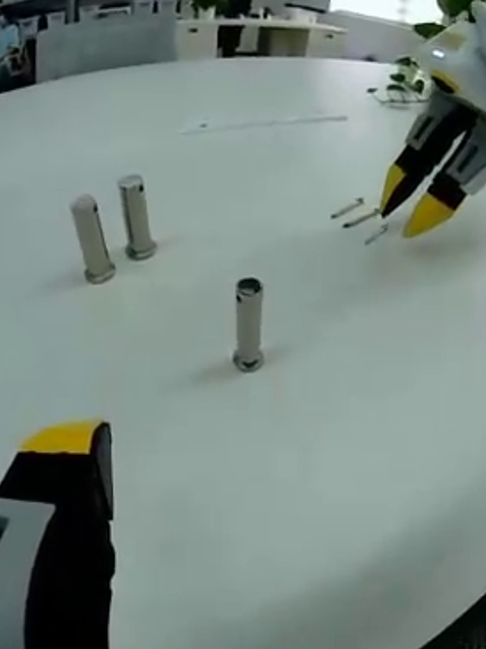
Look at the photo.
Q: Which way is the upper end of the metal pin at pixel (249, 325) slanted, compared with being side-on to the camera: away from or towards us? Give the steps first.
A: Ends: upper (250, 278); lower (248, 372)
Axis, lower to upper (right, down, forward): [0.00, -0.65, -0.76]
Result: towards us
